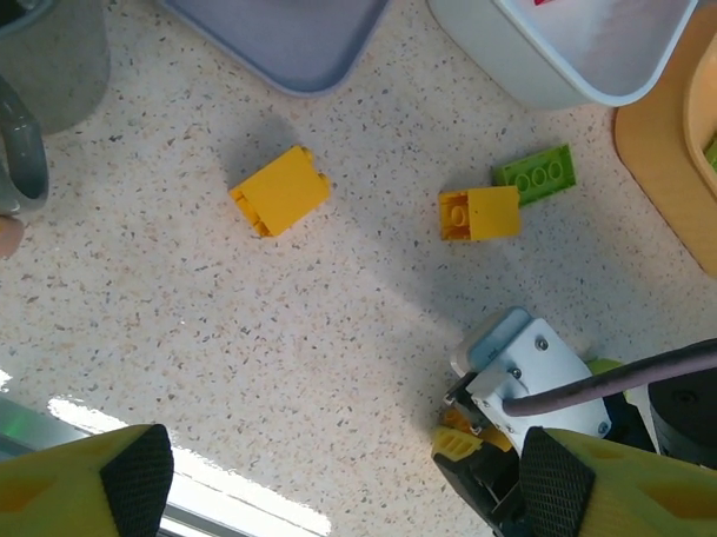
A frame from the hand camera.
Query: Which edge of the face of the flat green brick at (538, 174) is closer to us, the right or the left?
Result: The left edge.
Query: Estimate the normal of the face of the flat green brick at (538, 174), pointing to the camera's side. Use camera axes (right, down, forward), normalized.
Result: x=0.40, y=0.08, z=-0.91
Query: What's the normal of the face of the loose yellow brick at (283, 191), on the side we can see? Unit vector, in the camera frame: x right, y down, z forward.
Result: x=0.41, y=0.07, z=-0.91
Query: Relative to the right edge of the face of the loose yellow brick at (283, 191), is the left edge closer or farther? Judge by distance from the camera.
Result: Closer.
